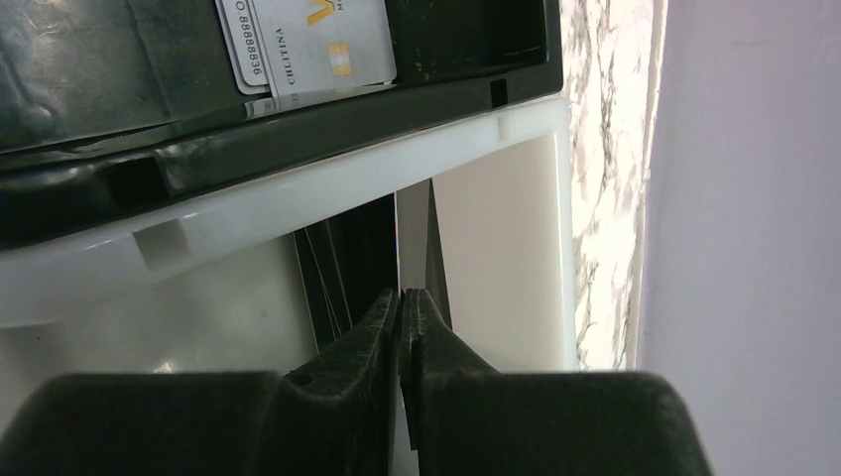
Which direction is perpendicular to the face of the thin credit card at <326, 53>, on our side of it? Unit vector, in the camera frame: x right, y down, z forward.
x=0.66, y=0.14, z=-0.74
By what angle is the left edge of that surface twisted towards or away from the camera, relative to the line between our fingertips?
towards the camera by 41 degrees
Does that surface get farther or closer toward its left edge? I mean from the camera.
closer
